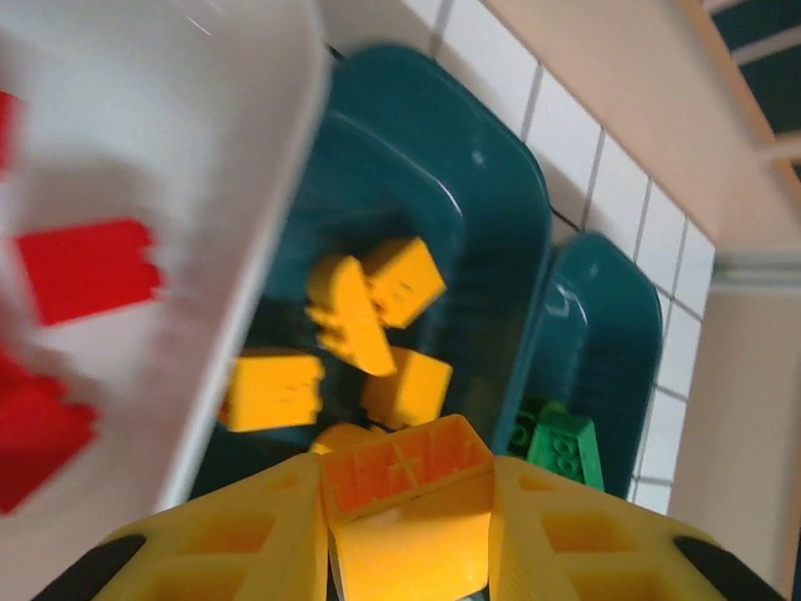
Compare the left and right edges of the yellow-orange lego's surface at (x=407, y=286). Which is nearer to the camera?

the left edge

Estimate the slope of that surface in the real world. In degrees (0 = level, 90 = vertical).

1 degree

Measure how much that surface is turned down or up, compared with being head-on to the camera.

2 degrees down

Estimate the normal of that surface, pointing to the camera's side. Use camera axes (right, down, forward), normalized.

[0.63, 0.05, -0.78]

